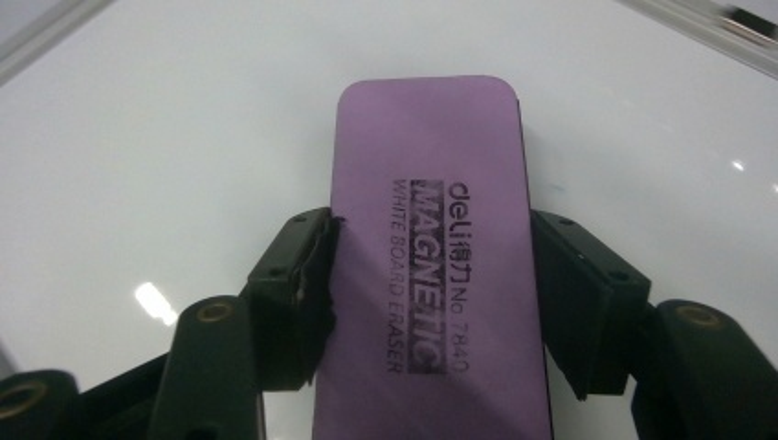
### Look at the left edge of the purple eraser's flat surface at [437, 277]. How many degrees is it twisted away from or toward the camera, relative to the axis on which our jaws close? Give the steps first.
Normal (right, down, forward): [-0.07, -0.31, -0.95]
Line between the fingertips: [1.00, 0.01, 0.01]
Result: away by 4°

